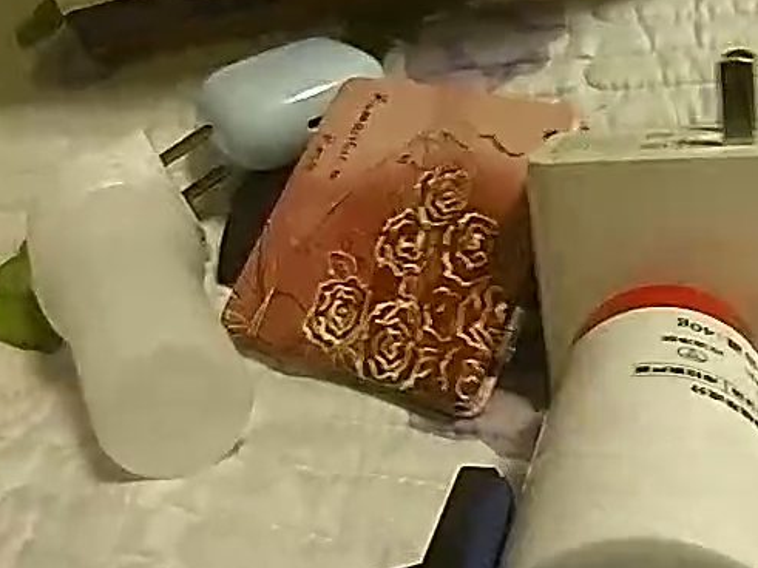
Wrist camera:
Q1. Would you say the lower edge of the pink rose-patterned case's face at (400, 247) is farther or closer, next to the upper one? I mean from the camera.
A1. closer

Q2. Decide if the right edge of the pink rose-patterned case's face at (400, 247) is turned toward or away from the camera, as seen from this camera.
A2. toward the camera

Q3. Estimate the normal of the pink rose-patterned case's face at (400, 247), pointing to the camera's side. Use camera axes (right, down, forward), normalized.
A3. x=-0.40, y=-0.43, z=-0.81

